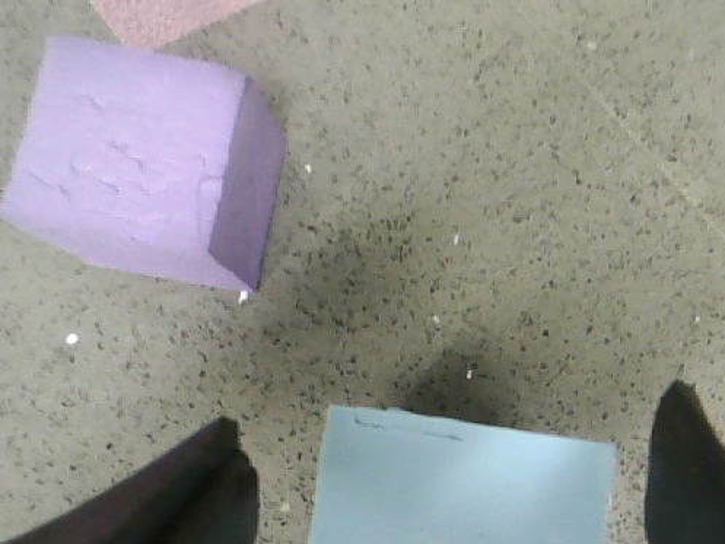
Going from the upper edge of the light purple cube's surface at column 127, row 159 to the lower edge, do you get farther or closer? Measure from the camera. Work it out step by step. Normal (right, down, forward): x=-0.06, y=-0.22, z=-0.97
Result: closer
